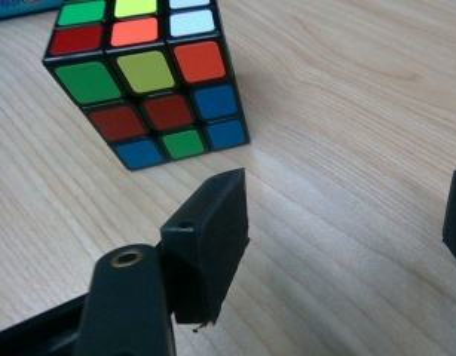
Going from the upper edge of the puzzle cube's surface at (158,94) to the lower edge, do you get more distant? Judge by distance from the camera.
Yes.
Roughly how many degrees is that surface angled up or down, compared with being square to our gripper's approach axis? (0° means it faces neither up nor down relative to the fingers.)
Down by 35 degrees.
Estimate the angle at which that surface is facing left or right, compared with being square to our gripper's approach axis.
Right by 20 degrees.
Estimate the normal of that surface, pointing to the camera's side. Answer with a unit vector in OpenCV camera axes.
[0.13, 0.77, -0.62]
